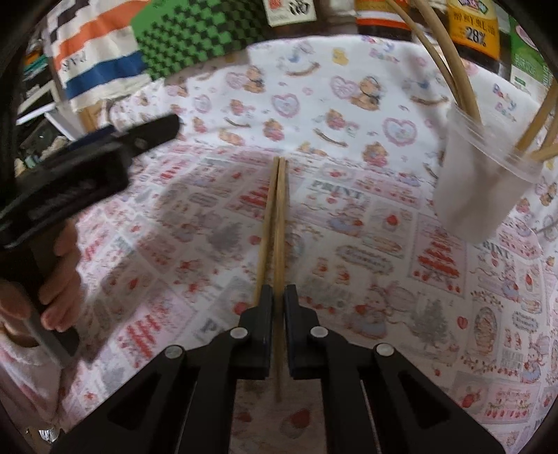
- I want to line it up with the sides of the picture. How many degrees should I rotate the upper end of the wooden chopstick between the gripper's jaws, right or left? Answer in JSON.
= {"turn": "left", "degrees": 1}
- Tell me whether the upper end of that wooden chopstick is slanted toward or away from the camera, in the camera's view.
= Away.
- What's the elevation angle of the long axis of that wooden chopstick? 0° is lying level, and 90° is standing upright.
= 3°.
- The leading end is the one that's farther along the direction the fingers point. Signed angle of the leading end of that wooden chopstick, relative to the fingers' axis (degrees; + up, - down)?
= 38
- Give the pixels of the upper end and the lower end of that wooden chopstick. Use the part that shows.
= (281, 157) and (277, 401)
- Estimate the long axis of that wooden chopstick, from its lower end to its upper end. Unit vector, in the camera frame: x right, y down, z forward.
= x=0.01, y=-0.77, z=0.63
